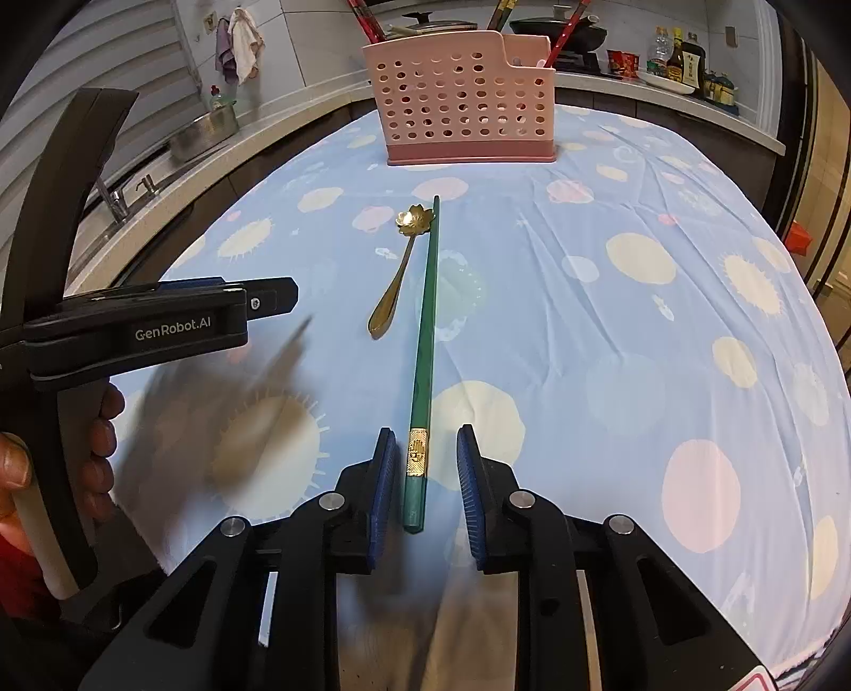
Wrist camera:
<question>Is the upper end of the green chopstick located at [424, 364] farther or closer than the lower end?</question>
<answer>farther</answer>
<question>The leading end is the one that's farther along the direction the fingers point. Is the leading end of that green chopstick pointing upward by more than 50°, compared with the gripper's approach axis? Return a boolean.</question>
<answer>false</answer>
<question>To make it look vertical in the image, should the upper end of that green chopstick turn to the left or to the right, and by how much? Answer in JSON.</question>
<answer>{"turn": "left", "degrees": 4}</answer>
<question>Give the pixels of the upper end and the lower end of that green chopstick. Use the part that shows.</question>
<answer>[437, 195] and [412, 532]</answer>
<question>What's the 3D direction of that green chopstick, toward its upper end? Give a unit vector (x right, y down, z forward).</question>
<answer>[0.06, -0.77, 0.64]</answer>
